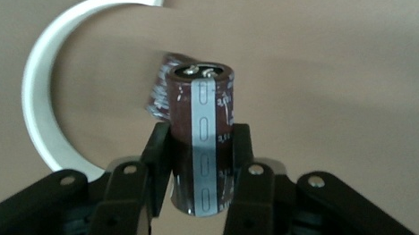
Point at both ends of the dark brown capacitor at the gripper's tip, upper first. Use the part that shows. x=198, y=63 and x=205, y=215
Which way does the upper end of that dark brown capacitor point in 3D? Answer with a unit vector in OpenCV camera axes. x=-0.04, y=-0.92, z=-0.40
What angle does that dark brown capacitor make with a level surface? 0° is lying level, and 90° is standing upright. 3 deg
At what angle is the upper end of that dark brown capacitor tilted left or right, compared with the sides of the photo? 3 deg left
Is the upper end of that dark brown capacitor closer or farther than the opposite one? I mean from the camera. Closer
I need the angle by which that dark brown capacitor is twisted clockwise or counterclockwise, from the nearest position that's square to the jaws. 1 deg counterclockwise
